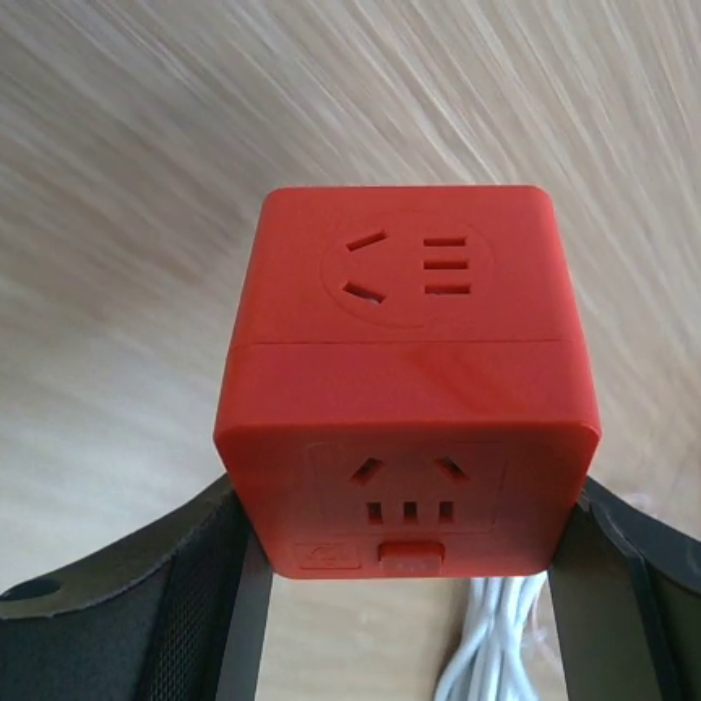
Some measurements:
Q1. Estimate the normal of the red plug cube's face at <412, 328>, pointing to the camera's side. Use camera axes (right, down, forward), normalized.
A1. x=-0.09, y=-0.66, z=-0.75

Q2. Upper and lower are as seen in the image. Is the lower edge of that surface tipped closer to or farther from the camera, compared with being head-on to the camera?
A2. Closer.

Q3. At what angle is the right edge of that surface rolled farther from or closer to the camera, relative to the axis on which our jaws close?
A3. 1° closer.

